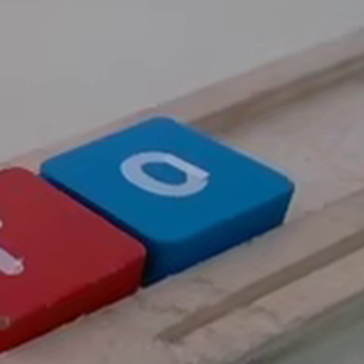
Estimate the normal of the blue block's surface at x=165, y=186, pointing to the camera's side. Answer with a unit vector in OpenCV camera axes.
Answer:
x=0.18, y=-0.84, z=-0.52
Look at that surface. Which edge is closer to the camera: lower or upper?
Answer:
The lower edge.
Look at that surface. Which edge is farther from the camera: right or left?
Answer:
The right edge.
